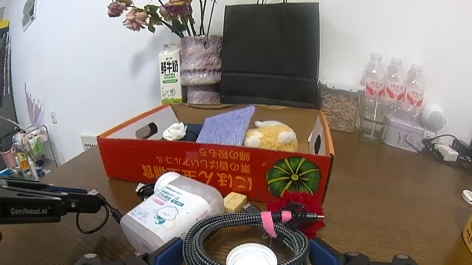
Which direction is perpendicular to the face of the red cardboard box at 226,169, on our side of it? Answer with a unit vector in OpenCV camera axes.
(-0.27, 0.35, -0.90)
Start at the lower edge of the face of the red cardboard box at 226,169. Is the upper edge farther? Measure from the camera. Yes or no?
No
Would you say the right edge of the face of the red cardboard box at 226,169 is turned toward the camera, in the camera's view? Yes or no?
Yes
